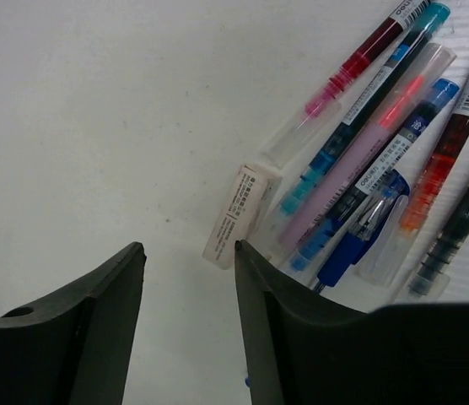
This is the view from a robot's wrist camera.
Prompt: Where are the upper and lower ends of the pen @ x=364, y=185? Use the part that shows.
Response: x=452, y=82 and x=292, y=268

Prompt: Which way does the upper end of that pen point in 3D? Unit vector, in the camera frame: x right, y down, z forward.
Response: (0.55, -0.78, -0.30)

